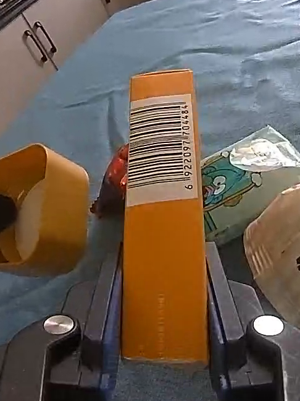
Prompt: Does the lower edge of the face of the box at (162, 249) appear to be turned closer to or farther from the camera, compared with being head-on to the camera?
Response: closer

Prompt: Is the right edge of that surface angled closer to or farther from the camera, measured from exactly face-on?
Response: closer

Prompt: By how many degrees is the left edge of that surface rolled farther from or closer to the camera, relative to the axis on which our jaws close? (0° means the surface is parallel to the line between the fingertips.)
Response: farther by 11°

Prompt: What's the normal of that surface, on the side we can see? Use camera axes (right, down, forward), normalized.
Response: (-0.21, -0.36, -0.91)

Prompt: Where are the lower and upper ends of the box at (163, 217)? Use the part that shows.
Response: (167, 363) and (159, 70)

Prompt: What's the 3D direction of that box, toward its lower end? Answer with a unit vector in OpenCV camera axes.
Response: (0.01, 0.93, -0.38)

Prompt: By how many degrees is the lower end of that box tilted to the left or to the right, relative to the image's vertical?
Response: right by 2°

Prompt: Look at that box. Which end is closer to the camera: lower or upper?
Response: lower

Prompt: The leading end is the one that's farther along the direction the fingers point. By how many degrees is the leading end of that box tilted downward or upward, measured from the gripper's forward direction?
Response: up by 46°

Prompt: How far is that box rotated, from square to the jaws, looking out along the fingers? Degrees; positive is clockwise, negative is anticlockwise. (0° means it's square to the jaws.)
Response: -1

